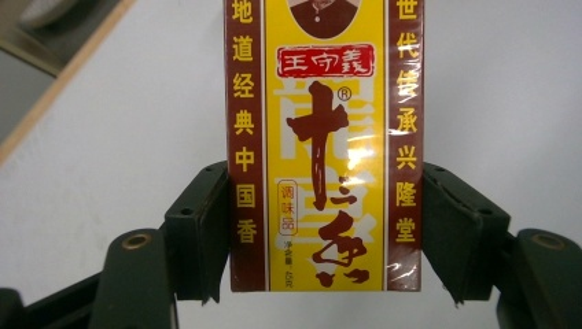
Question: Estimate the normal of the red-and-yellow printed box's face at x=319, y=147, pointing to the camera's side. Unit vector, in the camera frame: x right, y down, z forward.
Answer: (-0.02, 0.08, -1.00)

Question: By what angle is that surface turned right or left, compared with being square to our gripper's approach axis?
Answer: Left by 1°.

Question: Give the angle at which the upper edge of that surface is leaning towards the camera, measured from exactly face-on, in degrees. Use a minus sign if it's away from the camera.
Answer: 1

